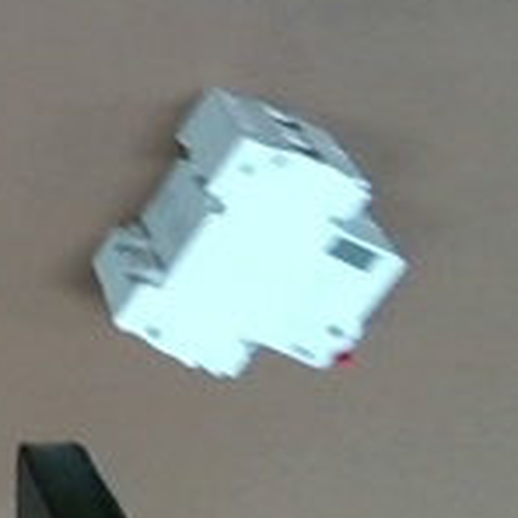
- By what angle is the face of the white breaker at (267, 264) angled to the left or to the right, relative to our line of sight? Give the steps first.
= Normal (right, down, forward): x=0.29, y=0.52, z=-0.80
Result: 20° to the right.
